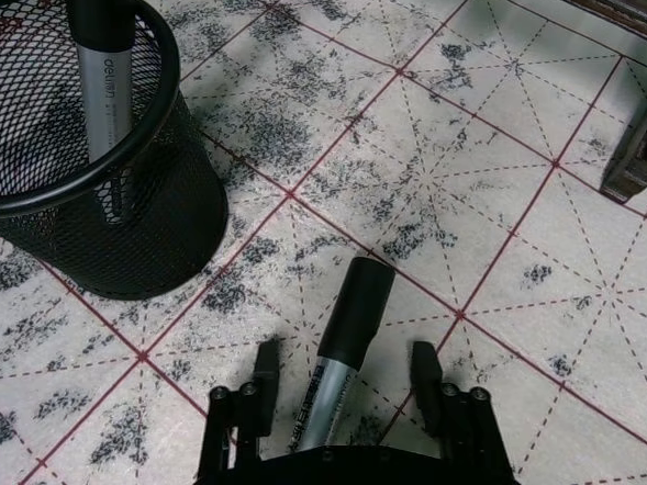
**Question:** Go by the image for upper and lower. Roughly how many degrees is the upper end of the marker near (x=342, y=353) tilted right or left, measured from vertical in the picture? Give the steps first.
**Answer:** Ends: upper (x=377, y=261); lower (x=302, y=455)
Result: right by 21 degrees

